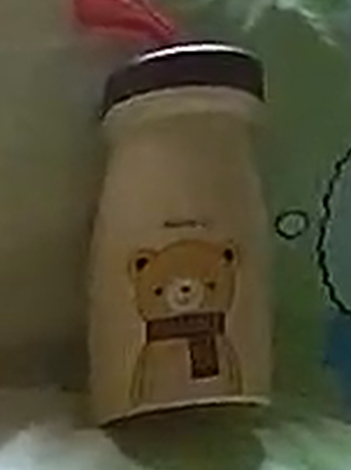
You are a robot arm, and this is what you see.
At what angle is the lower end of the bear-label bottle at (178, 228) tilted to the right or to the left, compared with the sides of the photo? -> 0°
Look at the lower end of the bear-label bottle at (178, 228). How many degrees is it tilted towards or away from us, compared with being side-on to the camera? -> towards us by 20°
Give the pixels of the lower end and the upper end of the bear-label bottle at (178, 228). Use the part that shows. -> (182, 418) and (184, 40)
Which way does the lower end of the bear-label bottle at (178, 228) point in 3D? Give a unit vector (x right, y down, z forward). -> x=0.06, y=0.94, z=-0.33
